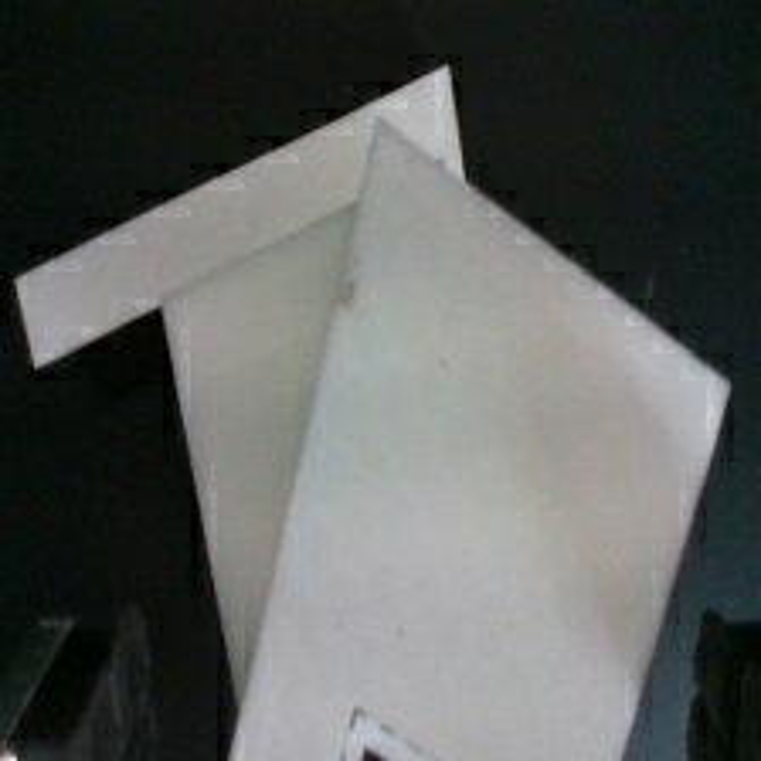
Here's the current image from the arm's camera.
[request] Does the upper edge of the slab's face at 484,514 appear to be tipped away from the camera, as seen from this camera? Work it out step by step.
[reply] Normal (right, down, forward): [-0.01, 0.18, -0.98]
Result: no
